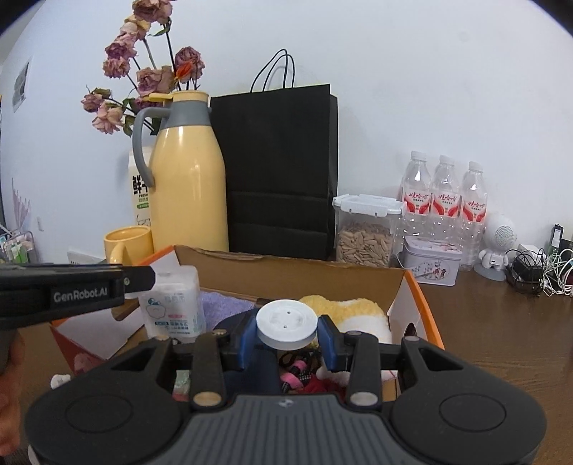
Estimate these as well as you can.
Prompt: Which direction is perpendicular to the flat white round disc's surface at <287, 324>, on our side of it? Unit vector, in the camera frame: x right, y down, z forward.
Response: (0.04, -0.85, -0.52)

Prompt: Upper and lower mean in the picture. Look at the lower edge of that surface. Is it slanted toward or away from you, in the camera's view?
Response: Toward me

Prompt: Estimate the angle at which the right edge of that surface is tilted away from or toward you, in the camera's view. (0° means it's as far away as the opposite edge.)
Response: Away from me by 3°

